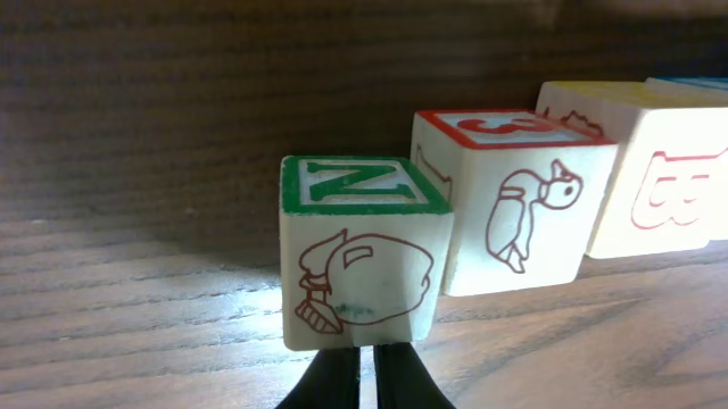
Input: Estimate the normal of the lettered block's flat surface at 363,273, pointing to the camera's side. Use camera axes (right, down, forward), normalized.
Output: [0.10, 0.44, -0.89]
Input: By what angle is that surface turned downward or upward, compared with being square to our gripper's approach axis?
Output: 0 degrees.
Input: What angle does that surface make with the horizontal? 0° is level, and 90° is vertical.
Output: 5 degrees.
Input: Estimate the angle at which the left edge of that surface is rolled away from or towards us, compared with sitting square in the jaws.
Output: Towards us by 6 degrees.
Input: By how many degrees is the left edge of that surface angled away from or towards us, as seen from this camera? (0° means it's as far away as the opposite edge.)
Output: Towards us by 7 degrees.
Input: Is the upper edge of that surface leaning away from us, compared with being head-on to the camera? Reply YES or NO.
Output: NO
